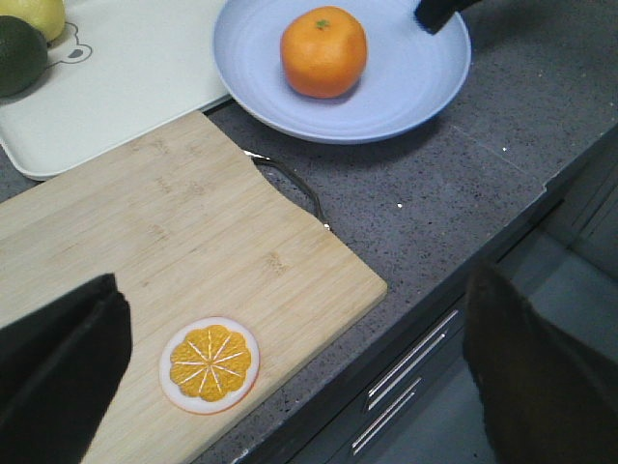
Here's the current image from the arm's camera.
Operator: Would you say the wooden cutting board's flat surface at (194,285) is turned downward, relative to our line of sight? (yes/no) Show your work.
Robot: Normal (right, down, forward): x=0.01, y=-0.60, z=-0.80
Result: No.
